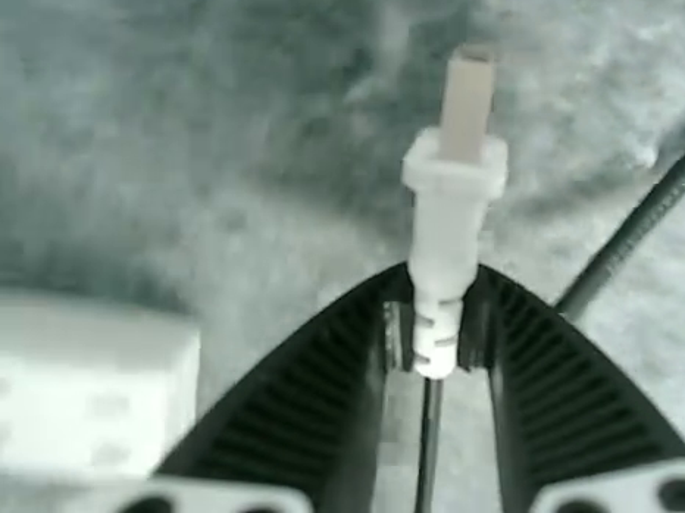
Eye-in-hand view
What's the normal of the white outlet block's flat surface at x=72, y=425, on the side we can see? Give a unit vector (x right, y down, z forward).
x=-0.17, y=0.40, z=-0.90

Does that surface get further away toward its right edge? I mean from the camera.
No

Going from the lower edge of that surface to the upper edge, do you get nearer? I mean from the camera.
Yes

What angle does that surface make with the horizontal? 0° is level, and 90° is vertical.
4 degrees

